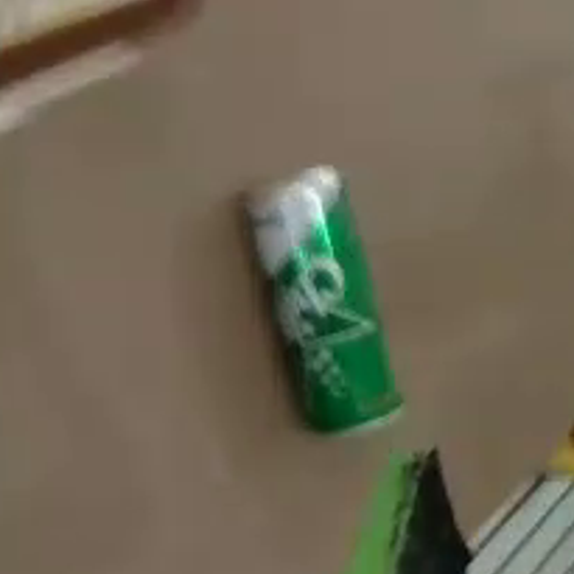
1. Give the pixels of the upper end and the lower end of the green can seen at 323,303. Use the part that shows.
294,172 and 355,433
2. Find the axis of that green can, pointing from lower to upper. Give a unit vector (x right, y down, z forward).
x=-0.22, y=-0.97, z=-0.12
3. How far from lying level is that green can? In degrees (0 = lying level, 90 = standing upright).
3°
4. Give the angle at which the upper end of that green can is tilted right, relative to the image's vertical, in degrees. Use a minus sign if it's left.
-13
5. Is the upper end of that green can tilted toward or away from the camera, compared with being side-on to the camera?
toward
